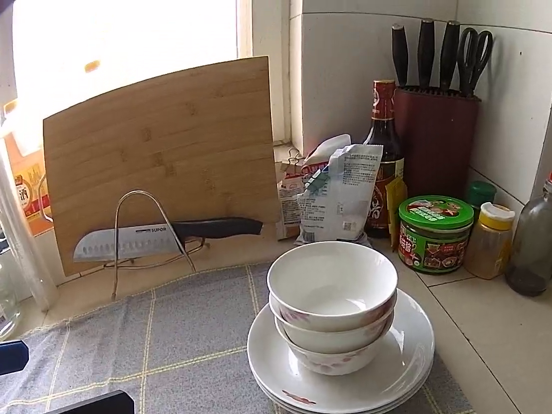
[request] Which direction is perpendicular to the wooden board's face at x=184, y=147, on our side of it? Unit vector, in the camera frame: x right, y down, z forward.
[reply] [0.09, 0.08, -0.99]
